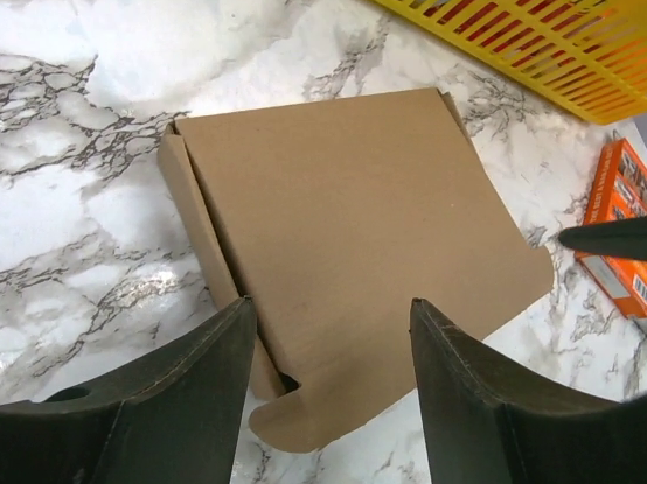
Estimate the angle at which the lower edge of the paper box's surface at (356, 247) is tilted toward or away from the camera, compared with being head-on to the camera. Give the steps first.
Normal (right, down, forward): (0.44, -0.35, -0.83)
Result: toward the camera by 23 deg
